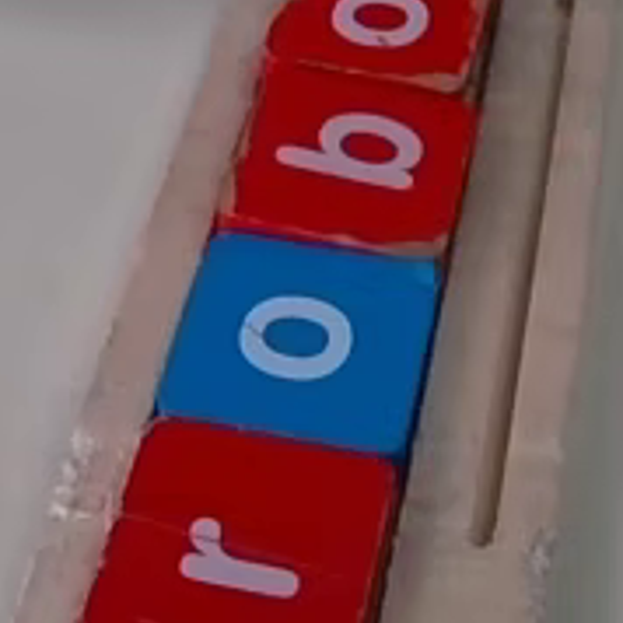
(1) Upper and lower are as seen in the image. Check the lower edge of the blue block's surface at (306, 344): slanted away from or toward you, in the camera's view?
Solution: toward
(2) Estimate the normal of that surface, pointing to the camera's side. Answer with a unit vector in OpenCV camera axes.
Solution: (0.06, -0.64, -0.77)
